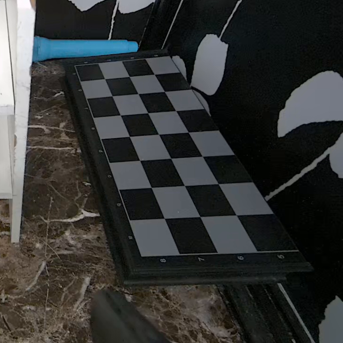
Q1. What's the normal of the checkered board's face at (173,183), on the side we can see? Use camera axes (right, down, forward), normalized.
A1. (0.35, -0.56, -0.75)

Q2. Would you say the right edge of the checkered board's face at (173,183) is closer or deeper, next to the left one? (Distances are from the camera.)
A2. Deeper.

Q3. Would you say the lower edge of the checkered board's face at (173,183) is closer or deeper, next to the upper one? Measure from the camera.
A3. Closer.

